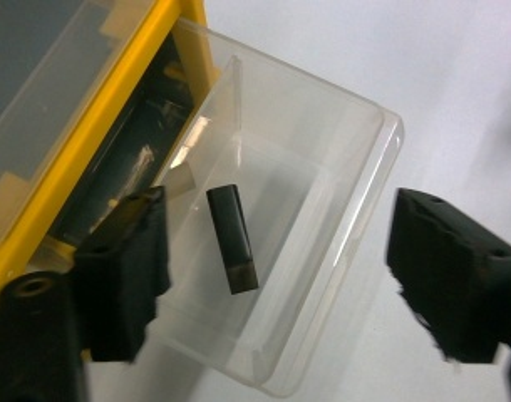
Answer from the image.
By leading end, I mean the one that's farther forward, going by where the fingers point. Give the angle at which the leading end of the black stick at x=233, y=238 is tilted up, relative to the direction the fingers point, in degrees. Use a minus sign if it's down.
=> 64
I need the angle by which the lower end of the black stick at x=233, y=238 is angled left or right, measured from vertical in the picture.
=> right by 14 degrees
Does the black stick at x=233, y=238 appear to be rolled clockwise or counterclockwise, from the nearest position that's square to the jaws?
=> counterclockwise
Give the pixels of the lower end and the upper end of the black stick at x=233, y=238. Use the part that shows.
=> x=246, y=291 and x=220, y=186
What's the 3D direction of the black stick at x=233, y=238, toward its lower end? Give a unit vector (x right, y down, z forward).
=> [0.24, 0.96, -0.14]
